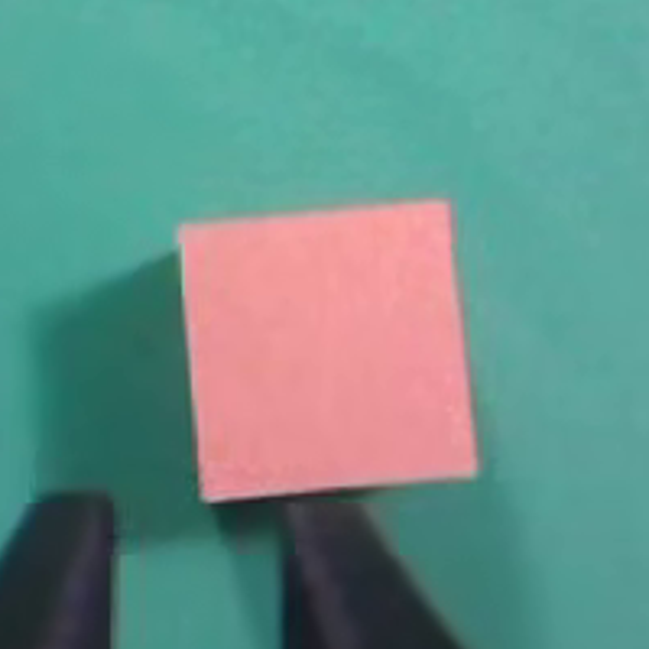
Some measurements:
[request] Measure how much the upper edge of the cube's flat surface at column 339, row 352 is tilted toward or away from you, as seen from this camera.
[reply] toward by 1°
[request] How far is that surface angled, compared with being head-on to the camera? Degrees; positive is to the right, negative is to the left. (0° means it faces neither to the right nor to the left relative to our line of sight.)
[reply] 1
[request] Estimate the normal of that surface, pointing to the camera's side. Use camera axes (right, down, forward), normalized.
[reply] (0.01, -0.01, -1.00)
